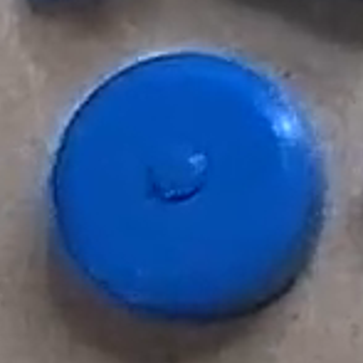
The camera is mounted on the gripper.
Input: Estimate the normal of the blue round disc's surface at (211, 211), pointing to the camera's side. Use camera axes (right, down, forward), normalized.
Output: [-0.27, -0.31, -0.91]
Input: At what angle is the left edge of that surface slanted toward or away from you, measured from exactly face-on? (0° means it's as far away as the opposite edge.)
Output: away by 16 deg
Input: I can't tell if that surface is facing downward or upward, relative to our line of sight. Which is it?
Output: up
